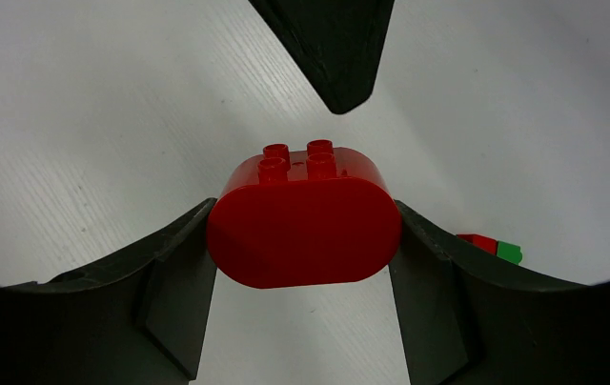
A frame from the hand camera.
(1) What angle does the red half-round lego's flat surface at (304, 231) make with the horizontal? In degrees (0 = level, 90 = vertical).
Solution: 29°.
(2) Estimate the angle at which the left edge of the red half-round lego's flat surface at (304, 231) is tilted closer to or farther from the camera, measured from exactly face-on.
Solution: 1° farther.
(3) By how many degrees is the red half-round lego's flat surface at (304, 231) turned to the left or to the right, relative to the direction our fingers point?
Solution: 0°.
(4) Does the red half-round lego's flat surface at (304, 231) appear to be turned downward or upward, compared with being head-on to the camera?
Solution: Down.
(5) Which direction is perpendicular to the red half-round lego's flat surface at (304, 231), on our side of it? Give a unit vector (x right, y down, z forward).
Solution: (-0.01, 0.36, -0.93)
